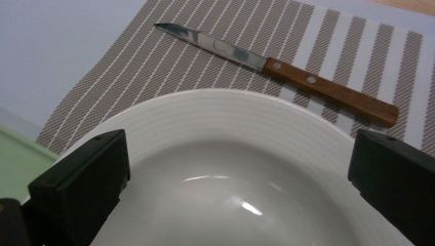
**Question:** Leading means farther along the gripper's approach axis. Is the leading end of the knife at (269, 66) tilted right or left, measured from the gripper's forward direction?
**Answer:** Left.

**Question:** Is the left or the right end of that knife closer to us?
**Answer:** The right end.

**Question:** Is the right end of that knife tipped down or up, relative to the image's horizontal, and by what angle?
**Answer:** Down by 22°.

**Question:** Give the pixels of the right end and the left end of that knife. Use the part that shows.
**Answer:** (397, 119) and (156, 21)

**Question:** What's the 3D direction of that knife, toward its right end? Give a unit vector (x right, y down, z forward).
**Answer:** (0.85, 0.44, -0.29)

